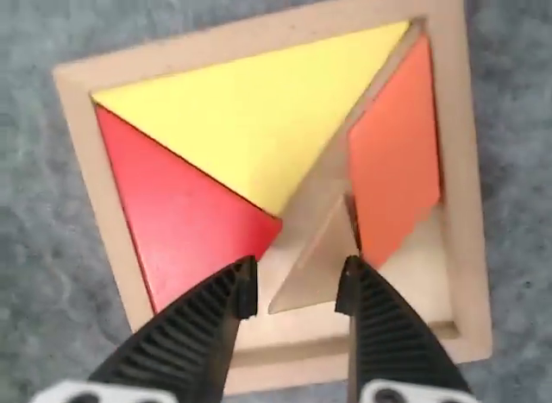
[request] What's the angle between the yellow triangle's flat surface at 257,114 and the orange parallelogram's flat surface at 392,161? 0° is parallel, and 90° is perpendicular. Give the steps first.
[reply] Normal (right, down, forward): (-0.09, 0.18, -0.98)
Other normal: (-0.09, 0.19, -0.98)
Result: 1°.
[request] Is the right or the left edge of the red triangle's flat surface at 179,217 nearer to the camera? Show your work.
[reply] Normal (right, down, forward): (-0.08, 0.20, -0.98)
Result: Right.
